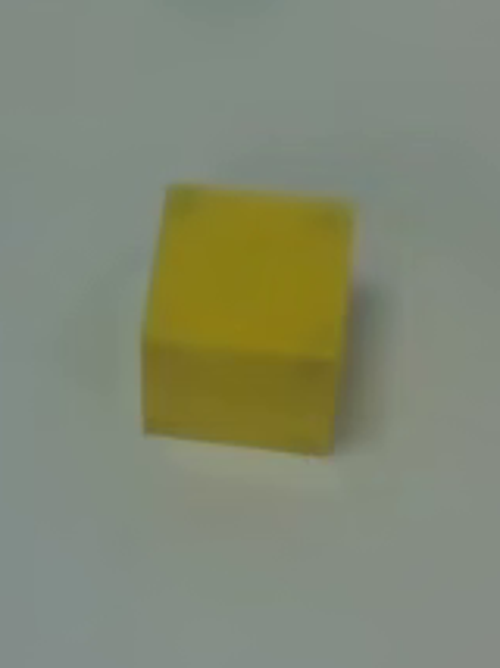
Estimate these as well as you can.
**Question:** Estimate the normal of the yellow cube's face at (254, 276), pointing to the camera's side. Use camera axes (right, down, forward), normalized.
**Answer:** x=0.05, y=-0.57, z=-0.82

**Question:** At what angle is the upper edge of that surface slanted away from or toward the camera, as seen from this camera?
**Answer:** Away from the camera by 37°

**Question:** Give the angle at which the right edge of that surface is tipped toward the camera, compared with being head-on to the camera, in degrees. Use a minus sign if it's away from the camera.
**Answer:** -4

